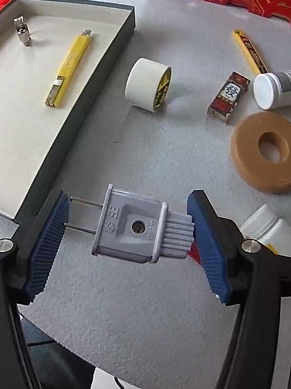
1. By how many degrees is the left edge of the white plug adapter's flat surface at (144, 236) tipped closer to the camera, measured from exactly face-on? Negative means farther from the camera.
6
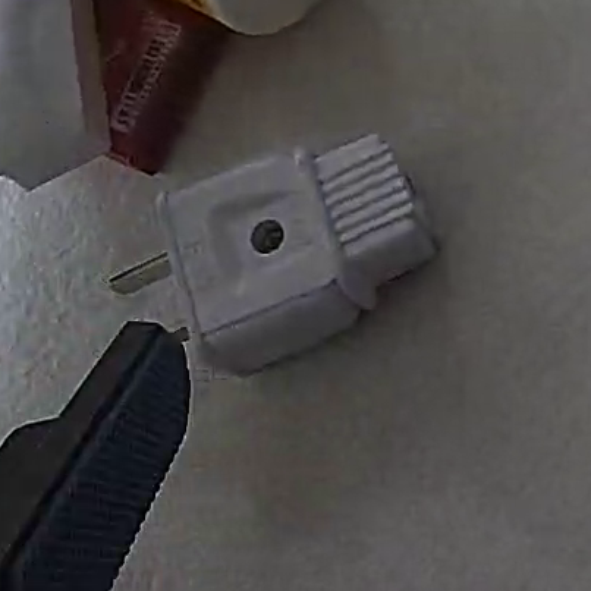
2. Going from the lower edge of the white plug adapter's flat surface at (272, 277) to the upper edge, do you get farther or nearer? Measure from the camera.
farther
